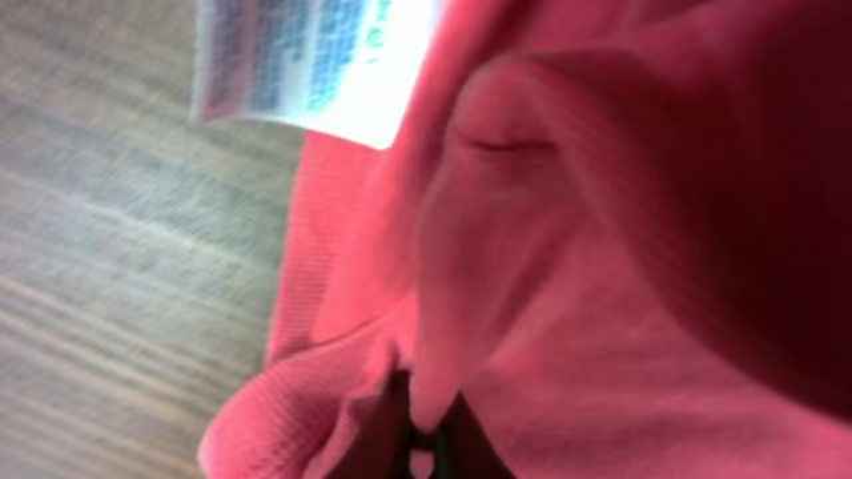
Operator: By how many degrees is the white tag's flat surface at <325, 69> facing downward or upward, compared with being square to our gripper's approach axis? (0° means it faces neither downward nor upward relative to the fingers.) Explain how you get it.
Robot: Normal (right, down, forward): x=-0.04, y=0.43, z=-0.90
Fingers: x=0.00, y=-0.44, z=0.90
Result: Up by 1 deg.
